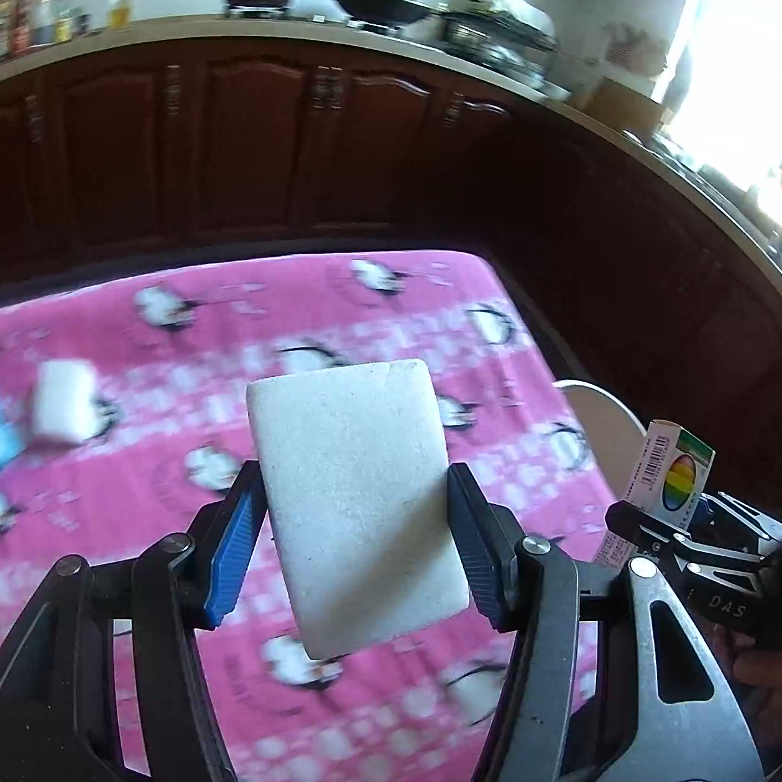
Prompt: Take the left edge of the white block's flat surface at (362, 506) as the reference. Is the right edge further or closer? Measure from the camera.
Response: further

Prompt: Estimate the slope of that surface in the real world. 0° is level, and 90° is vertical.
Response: 25°

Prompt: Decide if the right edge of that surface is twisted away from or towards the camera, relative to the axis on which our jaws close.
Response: away from the camera

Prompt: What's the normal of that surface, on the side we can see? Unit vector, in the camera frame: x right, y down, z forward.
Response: [0.28, -0.17, -0.95]

